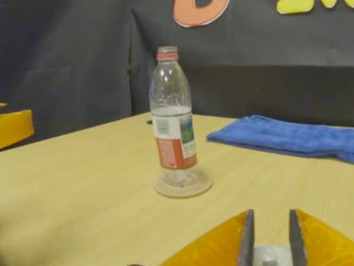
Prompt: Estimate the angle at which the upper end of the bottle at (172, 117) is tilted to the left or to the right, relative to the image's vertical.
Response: left by 6 deg

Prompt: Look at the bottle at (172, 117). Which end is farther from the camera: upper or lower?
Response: lower

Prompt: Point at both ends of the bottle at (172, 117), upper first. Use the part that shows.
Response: (168, 46) and (183, 187)

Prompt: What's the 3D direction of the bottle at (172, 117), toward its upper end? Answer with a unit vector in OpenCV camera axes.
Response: [-0.10, -0.96, -0.25]

